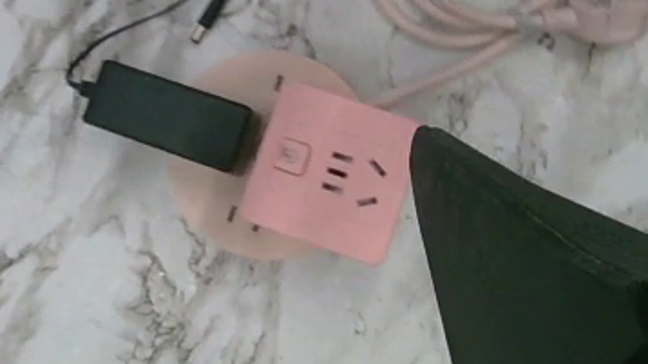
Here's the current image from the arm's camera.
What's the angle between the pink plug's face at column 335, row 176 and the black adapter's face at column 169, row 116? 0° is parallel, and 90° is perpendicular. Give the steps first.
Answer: Normal (right, down, forward): x=0.03, y=0.00, z=-1.00
Other normal: x=-0.01, y=0.03, z=-1.00
Result: 3°
